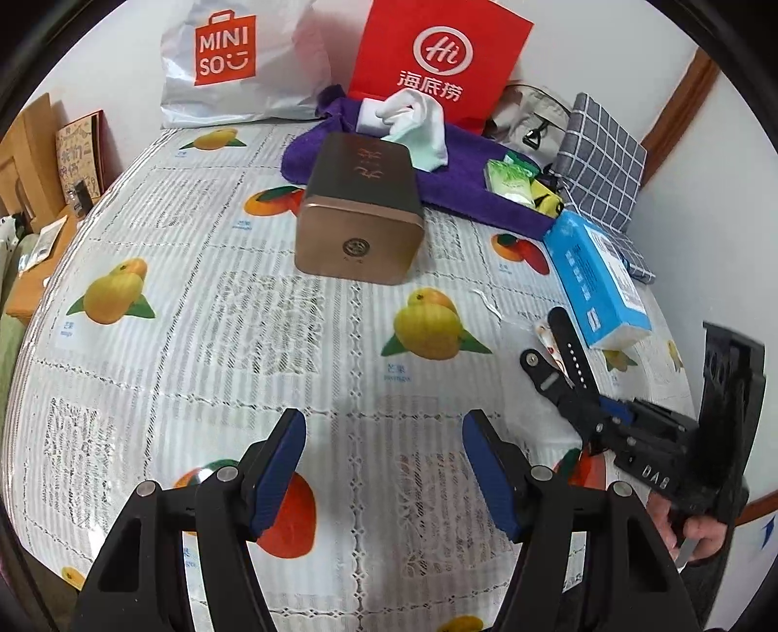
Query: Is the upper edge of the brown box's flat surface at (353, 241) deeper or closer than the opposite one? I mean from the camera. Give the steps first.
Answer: Normal (right, down, forward): (0.06, 0.81, -0.58)
Result: closer
